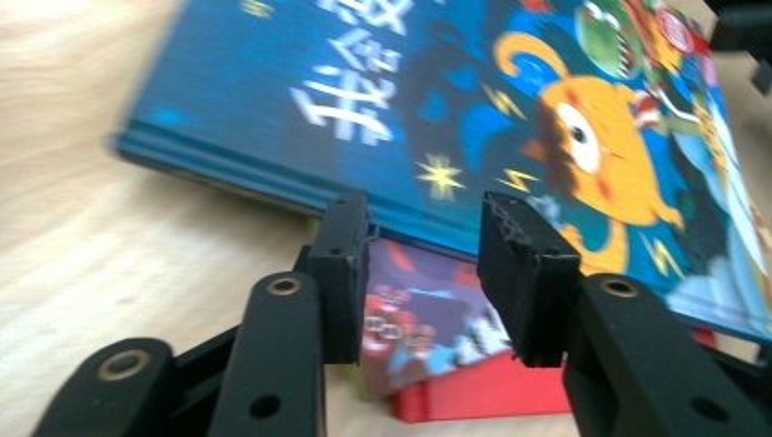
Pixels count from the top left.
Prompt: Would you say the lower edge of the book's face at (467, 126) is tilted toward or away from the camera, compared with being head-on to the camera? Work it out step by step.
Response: Normal (right, down, forward): (0.34, -0.32, -0.88)
Result: toward

